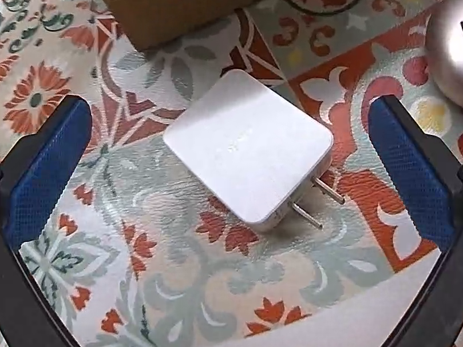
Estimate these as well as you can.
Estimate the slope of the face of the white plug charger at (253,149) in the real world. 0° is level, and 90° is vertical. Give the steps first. Normal (right, down, forward): x=-0.21, y=-0.29, z=-0.93
Up: x=-0.22, y=-0.28, z=-0.93
Result: 1°
